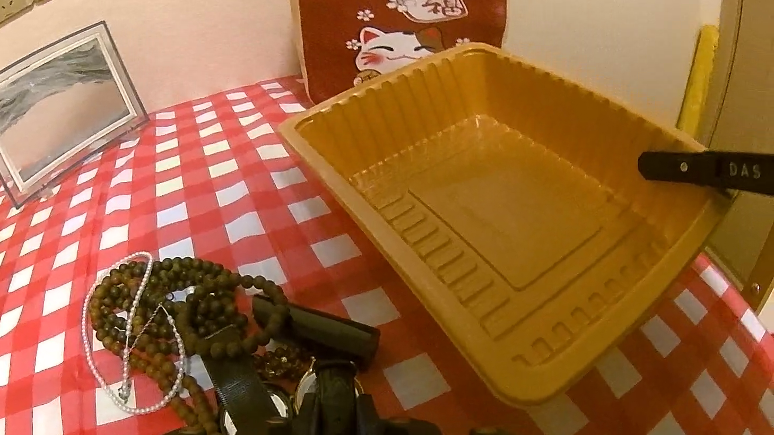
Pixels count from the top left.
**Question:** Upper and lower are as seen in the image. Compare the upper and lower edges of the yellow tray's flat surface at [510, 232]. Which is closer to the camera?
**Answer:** the lower edge

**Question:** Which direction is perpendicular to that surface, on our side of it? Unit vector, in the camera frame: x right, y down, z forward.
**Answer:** x=-0.18, y=-0.71, z=-0.68

